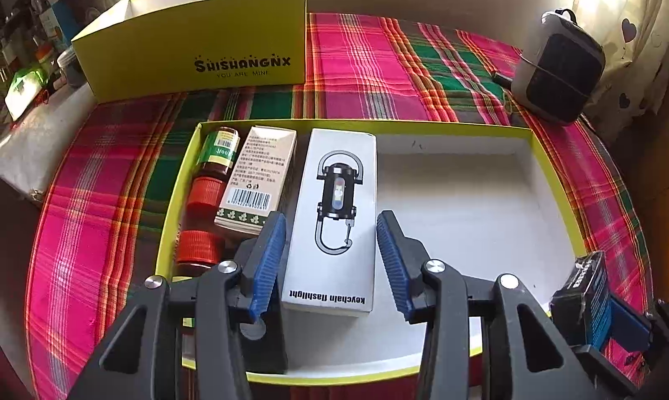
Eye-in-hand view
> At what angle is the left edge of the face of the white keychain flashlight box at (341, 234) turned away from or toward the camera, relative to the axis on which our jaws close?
toward by 3 degrees
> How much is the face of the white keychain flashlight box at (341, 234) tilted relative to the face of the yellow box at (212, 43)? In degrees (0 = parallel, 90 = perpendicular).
85 degrees
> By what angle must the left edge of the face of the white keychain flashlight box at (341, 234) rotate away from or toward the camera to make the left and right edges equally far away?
turn it away from the camera by 6 degrees
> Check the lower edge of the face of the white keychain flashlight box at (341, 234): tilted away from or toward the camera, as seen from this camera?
toward
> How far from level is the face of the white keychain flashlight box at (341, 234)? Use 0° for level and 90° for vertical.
4 degrees
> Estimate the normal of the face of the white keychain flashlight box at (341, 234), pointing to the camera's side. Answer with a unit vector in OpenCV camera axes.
x=0.07, y=-0.41, z=-0.91
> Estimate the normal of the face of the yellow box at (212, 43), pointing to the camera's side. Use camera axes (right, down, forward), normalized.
x=0.08, y=0.88, z=-0.48
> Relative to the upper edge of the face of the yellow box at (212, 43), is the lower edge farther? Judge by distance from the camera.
yes
